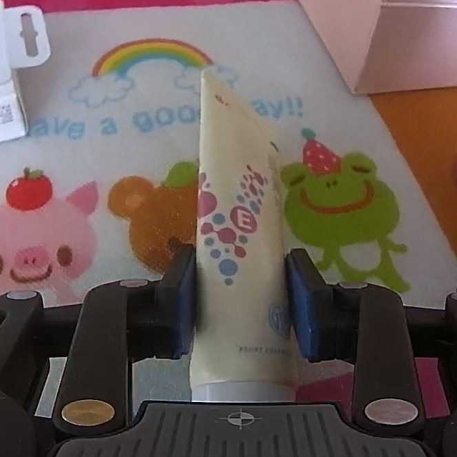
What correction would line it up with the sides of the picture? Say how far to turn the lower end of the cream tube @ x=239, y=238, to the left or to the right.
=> turn it 2 deg left
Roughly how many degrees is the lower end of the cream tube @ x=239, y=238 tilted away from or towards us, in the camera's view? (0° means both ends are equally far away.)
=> 40 deg towards
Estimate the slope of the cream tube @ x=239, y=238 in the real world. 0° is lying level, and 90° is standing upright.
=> 4 deg
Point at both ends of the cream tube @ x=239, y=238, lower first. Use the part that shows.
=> x=245, y=403 and x=233, y=71
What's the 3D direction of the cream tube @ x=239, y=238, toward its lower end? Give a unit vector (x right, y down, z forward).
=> [0.01, 0.81, -0.59]
